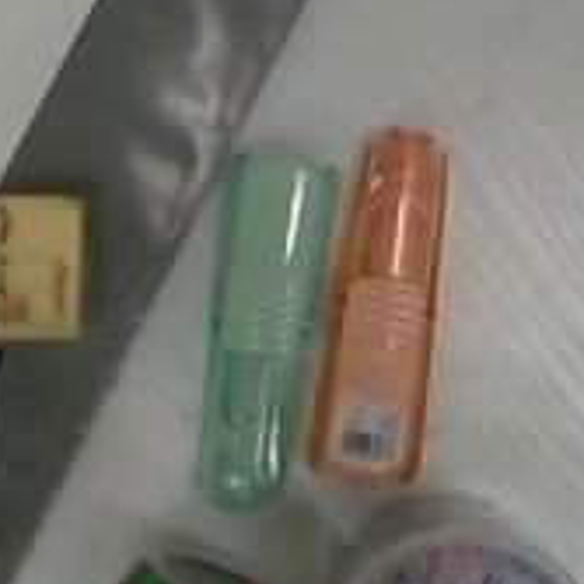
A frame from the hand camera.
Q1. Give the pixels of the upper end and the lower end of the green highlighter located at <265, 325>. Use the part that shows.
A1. <288, 149> and <242, 507>

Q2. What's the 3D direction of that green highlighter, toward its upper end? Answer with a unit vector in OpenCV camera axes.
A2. (0.12, -0.99, -0.05)

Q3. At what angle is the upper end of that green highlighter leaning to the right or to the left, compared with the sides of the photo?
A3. 7° to the right

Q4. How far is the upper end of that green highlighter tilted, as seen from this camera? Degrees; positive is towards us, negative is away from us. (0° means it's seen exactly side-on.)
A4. 4

